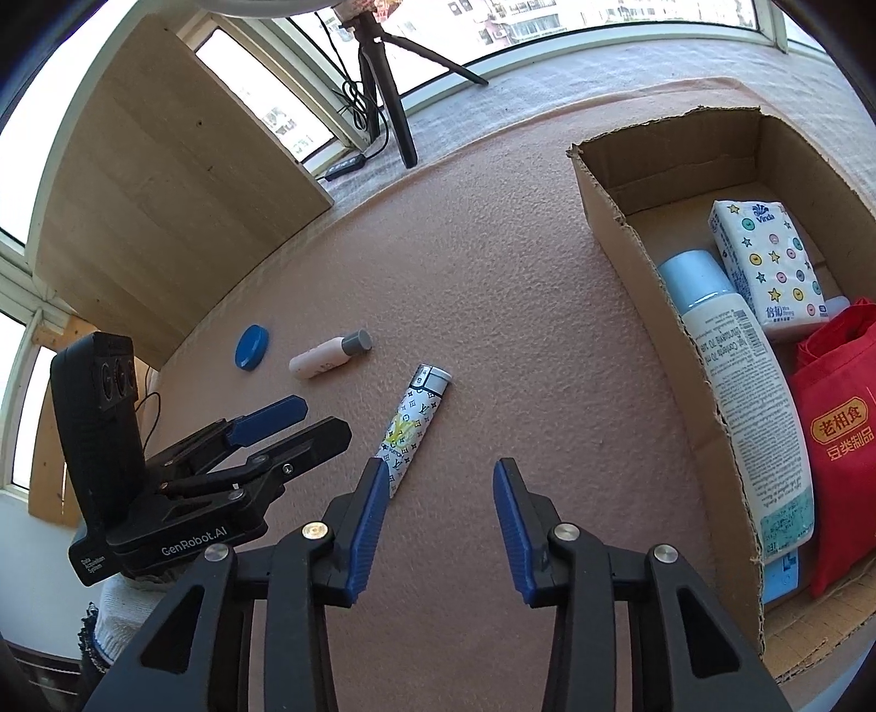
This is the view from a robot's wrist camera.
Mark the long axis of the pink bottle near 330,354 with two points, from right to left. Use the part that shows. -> 370,337 and 290,372
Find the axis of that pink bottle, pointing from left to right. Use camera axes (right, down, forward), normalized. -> x=0.91, y=-0.31, z=-0.29
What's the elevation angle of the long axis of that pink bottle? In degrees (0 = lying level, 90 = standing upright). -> 4 degrees
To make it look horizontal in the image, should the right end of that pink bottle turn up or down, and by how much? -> turn it 23 degrees down
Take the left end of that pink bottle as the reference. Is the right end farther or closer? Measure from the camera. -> closer
